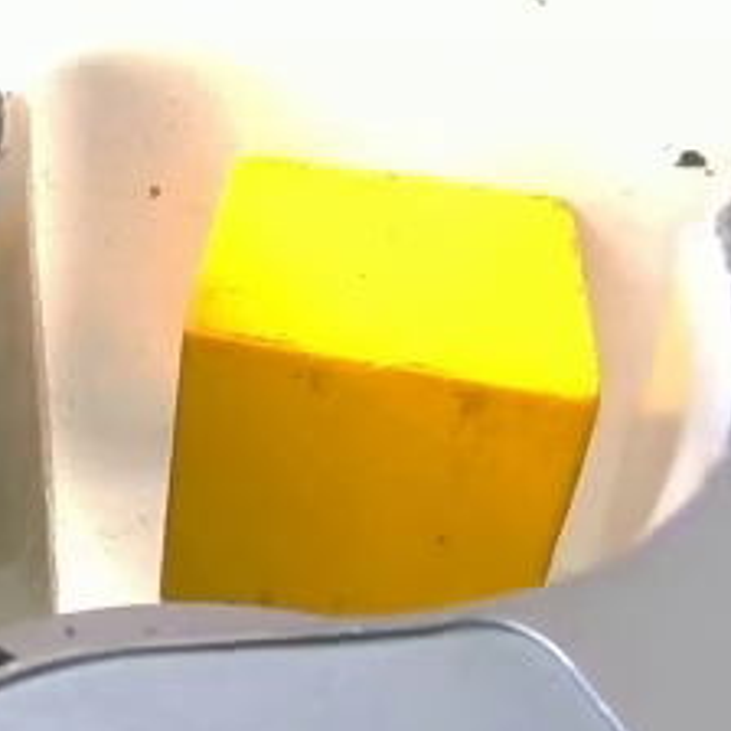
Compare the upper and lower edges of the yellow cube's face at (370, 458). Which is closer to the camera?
Upper
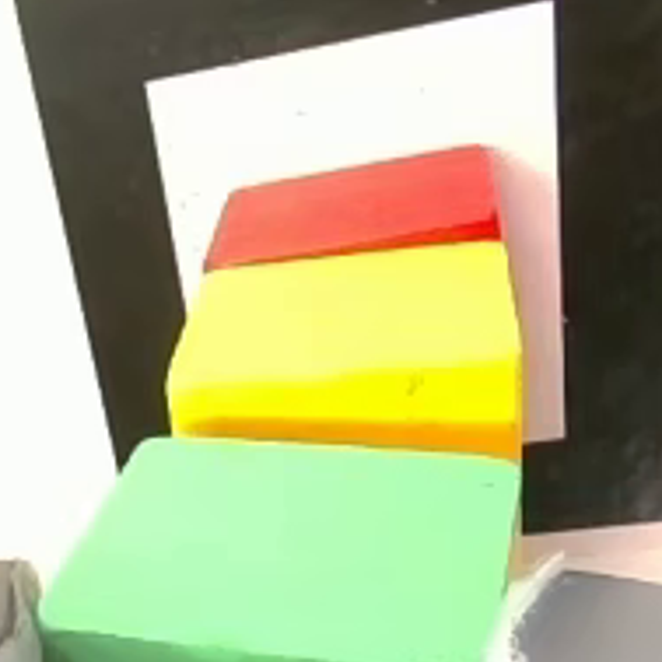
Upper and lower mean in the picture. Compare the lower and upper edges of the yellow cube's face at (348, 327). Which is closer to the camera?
Lower
